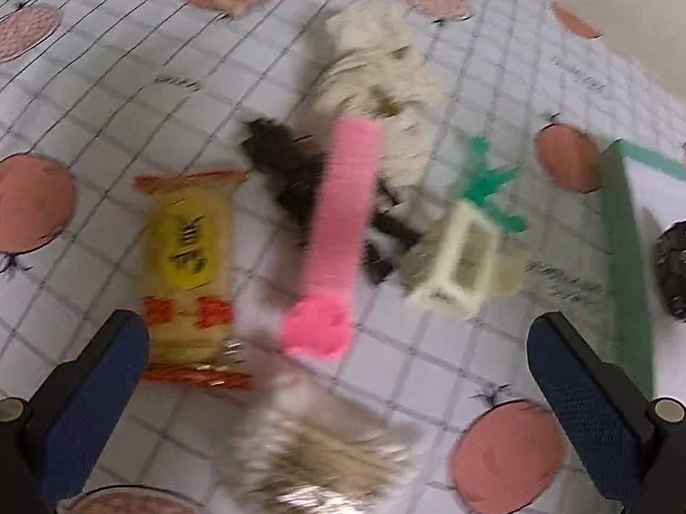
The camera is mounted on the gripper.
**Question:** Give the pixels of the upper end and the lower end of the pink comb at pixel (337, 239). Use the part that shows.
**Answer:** (360, 118) and (314, 359)

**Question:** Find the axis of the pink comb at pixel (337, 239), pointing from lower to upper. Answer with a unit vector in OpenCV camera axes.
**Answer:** x=0.18, y=-0.97, z=0.15

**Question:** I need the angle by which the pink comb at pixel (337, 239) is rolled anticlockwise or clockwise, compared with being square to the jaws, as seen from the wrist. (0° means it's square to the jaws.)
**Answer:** 13 deg clockwise.

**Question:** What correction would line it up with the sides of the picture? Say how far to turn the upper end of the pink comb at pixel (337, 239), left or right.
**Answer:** Turn it 11 deg left.

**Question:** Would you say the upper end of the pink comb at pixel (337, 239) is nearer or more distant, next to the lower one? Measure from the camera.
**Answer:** More distant.

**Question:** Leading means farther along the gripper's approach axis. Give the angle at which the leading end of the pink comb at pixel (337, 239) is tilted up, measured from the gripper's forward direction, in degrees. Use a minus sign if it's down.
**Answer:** 57

